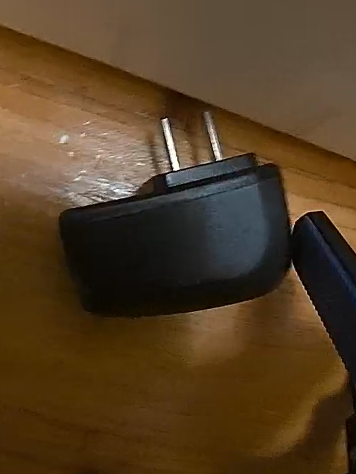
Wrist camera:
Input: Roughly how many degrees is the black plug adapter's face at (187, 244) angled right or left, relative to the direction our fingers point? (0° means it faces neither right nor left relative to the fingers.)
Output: 6° right
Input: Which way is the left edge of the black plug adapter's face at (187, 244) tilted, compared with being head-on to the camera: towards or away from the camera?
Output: Towards the camera
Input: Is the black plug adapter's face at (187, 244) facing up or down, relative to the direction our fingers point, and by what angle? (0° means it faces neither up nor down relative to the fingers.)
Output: 29° up
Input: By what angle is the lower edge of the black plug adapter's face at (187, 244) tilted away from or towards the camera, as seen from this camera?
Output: 6° away from the camera
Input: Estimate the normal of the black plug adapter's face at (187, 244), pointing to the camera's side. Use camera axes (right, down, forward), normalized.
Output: [0.22, 0.08, -0.97]
